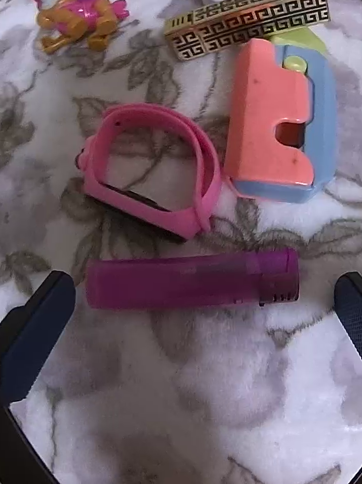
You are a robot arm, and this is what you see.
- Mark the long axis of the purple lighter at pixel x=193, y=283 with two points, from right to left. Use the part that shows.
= x=299, y=274 and x=85, y=283
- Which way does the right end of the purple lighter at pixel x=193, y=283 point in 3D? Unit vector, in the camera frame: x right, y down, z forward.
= x=0.98, y=-0.06, z=-0.17
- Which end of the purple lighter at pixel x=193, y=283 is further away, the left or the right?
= the left end
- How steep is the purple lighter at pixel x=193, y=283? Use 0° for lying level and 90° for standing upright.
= 1 degree
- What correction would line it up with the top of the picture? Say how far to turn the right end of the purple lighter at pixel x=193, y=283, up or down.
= turn it 2 degrees down
